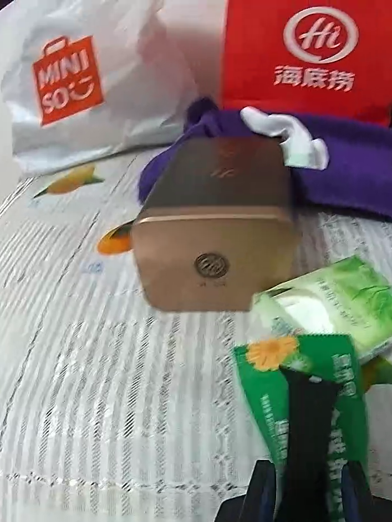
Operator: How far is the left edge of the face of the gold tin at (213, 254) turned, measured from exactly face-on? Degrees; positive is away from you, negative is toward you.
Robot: 6
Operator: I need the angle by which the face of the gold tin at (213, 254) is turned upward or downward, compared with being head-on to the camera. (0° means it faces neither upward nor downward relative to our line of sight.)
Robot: 35° downward
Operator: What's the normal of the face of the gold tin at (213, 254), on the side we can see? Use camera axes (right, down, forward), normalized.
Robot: x=-0.12, y=0.58, z=-0.80
